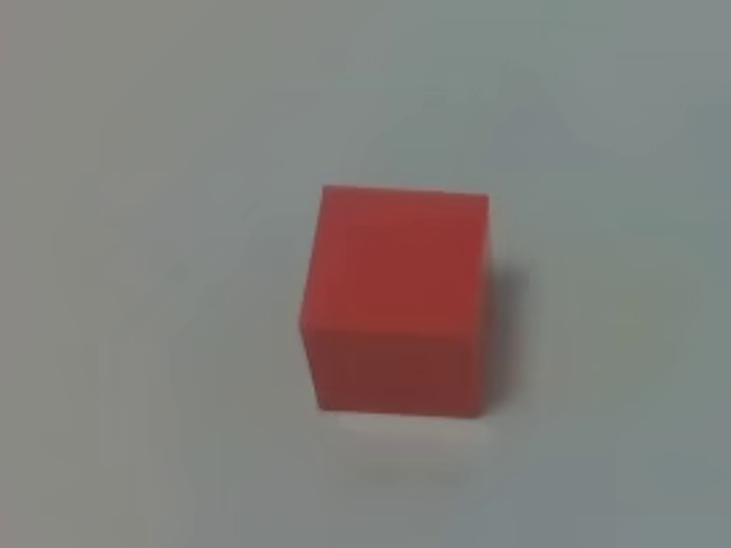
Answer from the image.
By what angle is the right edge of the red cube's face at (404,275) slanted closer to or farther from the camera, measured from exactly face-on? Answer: 4° closer to the camera
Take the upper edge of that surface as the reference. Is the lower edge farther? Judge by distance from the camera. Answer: No
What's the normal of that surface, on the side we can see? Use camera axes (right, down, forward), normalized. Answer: [-0.07, -0.59, -0.81]
